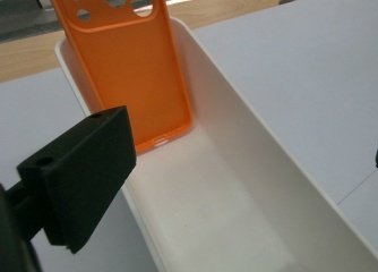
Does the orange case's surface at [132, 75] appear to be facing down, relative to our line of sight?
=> Yes.
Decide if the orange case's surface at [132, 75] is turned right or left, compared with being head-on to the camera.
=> Right.
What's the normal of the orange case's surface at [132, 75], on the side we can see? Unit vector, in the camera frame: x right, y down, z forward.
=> (0.38, 0.43, -0.82)
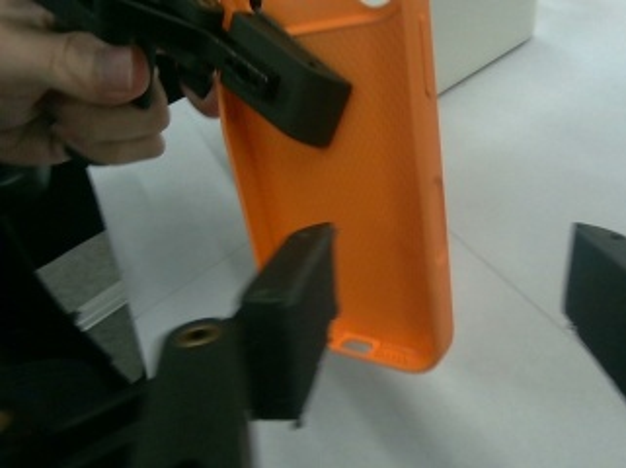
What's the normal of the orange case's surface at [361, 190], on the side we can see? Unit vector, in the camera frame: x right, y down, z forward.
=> (-0.61, 0.39, -0.69)
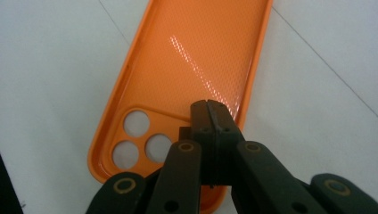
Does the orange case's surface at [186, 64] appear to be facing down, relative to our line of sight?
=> No.
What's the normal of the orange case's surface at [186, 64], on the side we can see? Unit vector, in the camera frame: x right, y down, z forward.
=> (-0.08, -0.19, -0.98)
